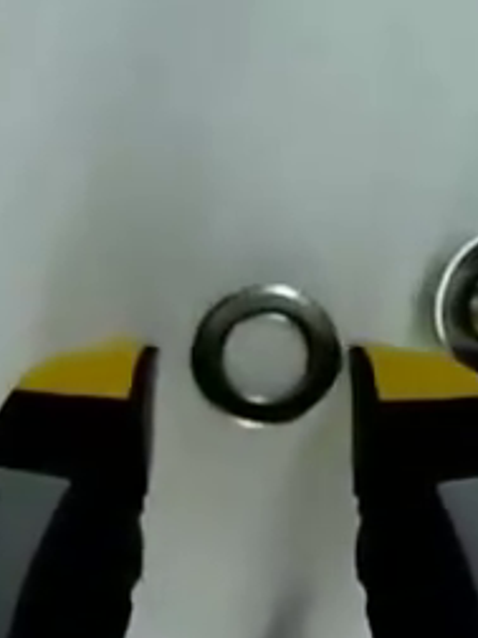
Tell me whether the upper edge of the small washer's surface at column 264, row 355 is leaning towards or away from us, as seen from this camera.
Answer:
Towards us
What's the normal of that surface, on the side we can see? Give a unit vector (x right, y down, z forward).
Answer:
(-0.01, 0.08, -1.00)
